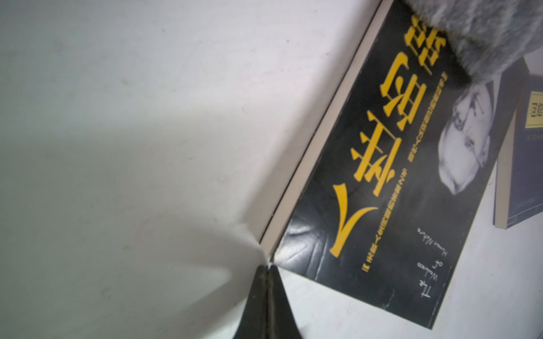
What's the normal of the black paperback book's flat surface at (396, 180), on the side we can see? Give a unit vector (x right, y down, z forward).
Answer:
x=0.39, y=0.07, z=-0.92
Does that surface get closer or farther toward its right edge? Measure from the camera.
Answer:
Farther
